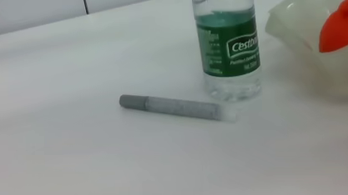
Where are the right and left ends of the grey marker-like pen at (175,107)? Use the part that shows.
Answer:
(232,114) and (119,101)
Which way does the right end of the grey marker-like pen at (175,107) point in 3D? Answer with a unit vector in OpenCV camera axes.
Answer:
x=0.86, y=0.09, z=-0.49
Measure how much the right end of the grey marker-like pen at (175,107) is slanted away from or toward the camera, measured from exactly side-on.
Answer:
Toward by 30 deg.
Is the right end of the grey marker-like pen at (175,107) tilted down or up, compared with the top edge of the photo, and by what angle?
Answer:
Down by 7 deg.
